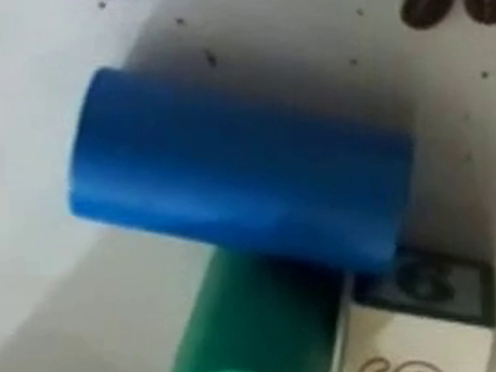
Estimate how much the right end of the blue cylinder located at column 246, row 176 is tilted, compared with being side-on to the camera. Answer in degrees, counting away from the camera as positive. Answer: -1
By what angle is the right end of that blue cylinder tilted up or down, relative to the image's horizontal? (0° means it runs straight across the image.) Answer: 14° down
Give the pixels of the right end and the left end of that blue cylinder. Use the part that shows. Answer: column 405, row 214 and column 76, row 135
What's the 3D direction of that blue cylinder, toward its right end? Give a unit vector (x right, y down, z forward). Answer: (0.97, 0.23, -0.02)
